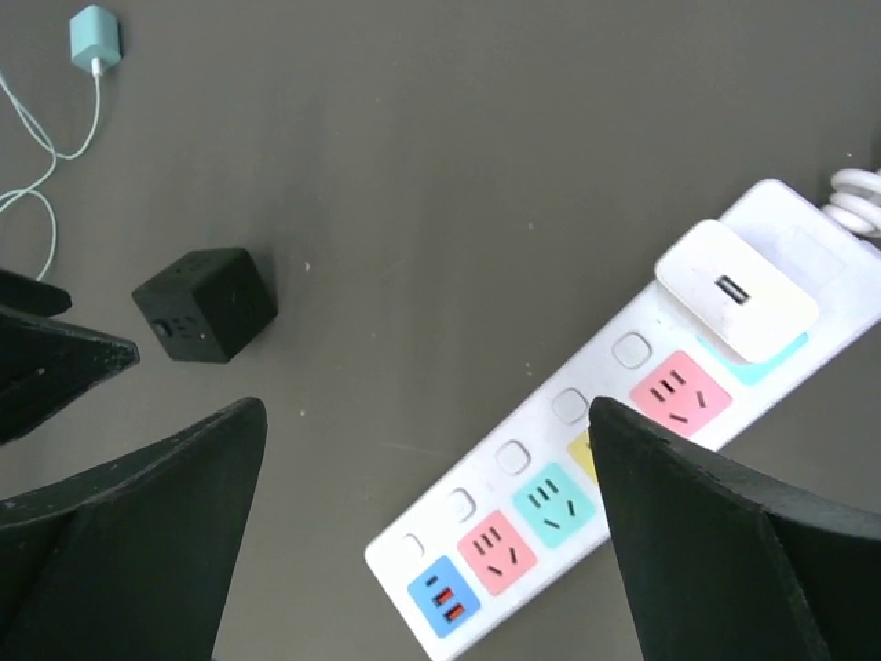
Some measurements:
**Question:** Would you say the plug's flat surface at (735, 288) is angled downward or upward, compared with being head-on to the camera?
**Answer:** Upward

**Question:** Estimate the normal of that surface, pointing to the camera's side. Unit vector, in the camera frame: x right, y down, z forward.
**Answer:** x=-0.37, y=-0.09, z=-0.92

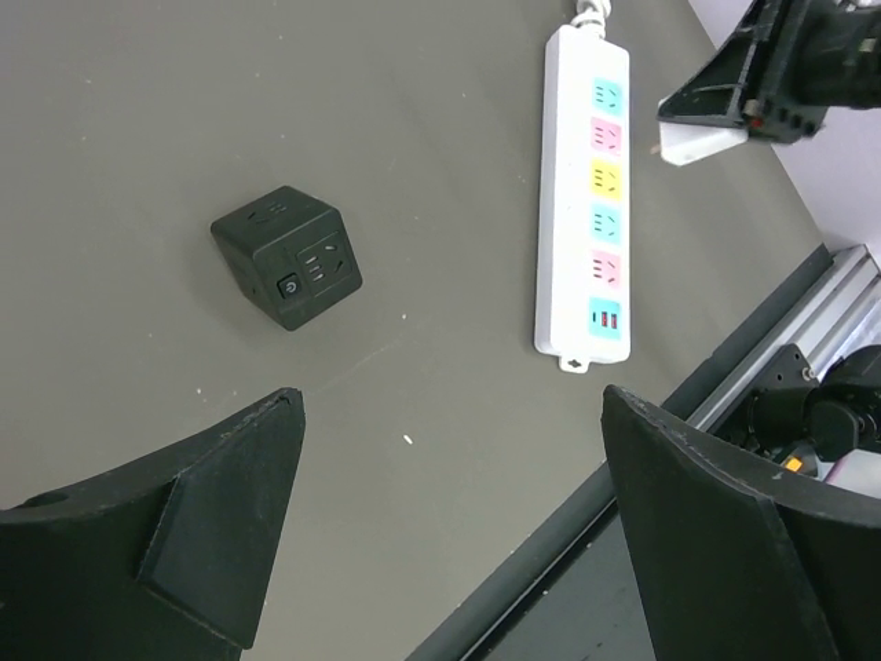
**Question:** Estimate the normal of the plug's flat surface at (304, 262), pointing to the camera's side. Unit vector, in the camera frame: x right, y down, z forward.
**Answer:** x=0.66, y=0.37, z=-0.65

